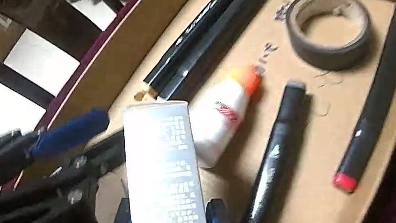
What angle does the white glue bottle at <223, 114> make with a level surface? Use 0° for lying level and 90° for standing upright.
7 deg
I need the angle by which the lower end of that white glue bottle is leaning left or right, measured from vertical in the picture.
26 deg left
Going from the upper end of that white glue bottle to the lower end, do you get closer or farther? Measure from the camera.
closer
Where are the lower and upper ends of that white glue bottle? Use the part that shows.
<198, 166> and <248, 61>
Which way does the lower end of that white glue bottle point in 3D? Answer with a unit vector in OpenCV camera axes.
(-0.43, 0.81, -0.39)
